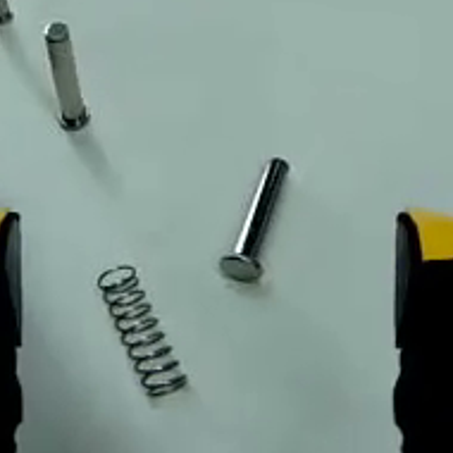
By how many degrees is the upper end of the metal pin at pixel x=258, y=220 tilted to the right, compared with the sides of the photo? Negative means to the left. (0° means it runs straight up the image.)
19
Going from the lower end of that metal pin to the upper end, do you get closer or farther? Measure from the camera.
farther
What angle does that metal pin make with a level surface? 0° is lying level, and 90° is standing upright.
6 degrees
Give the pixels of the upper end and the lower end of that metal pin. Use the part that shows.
x=278, y=158 and x=236, y=280
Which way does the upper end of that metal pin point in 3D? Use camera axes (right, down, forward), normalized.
(0.29, -0.76, 0.59)
